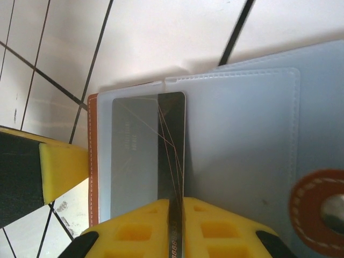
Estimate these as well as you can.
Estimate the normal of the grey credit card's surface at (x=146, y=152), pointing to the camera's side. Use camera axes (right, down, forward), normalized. x=-0.56, y=-0.02, z=-0.83
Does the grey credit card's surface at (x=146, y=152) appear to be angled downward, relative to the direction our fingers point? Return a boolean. false
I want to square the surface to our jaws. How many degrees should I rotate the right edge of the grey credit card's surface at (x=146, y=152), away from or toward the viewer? turn it away from the viewer by 34°
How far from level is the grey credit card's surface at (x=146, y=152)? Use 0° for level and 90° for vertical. 2°
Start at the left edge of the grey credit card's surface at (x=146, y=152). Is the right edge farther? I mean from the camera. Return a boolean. false
